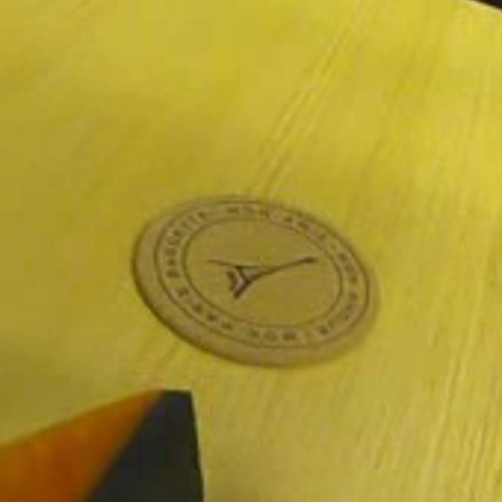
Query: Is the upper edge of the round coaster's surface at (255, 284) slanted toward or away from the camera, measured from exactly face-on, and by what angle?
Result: away from the camera by 41°
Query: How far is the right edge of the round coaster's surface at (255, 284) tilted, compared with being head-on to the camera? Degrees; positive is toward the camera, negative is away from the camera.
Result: -17
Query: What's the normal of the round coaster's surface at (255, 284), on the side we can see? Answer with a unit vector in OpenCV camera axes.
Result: (0.22, -0.66, -0.72)
